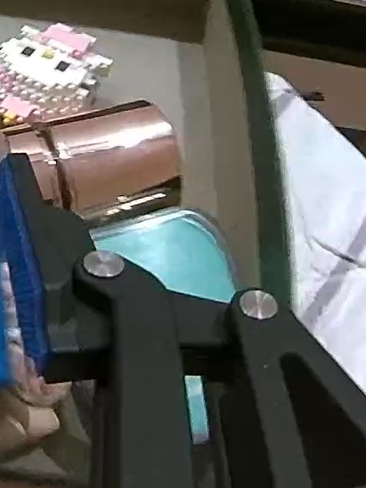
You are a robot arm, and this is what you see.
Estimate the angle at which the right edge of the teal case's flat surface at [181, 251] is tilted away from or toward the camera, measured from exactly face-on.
25° away
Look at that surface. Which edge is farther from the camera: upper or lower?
Upper
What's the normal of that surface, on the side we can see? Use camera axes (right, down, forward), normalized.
x=0.39, y=-0.40, z=-0.83
